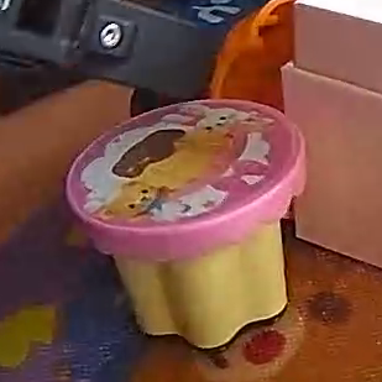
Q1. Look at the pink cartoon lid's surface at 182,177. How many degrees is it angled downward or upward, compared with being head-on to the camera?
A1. 52° up.

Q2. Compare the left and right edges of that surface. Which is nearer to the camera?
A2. Right.

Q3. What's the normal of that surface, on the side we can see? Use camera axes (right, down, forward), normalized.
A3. [-0.21, -0.76, -0.61]

